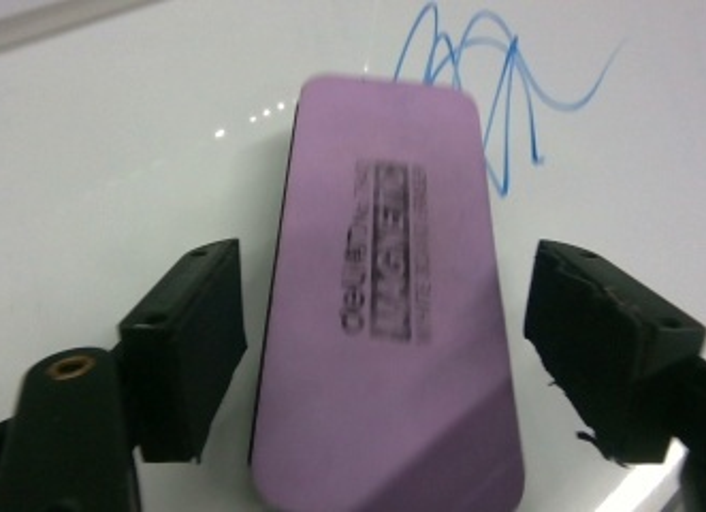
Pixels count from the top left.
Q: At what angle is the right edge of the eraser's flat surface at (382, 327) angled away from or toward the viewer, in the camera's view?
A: Away by 9 deg
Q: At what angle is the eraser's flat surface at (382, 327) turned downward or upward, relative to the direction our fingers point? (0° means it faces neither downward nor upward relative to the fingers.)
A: Up by 42 deg
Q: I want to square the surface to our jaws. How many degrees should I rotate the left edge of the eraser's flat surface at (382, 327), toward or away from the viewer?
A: Turn it away from the viewer by 4 deg
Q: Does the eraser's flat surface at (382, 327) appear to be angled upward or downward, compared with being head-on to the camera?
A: Up
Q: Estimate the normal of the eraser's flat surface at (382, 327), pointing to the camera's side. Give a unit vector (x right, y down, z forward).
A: (0.08, -0.41, -0.91)
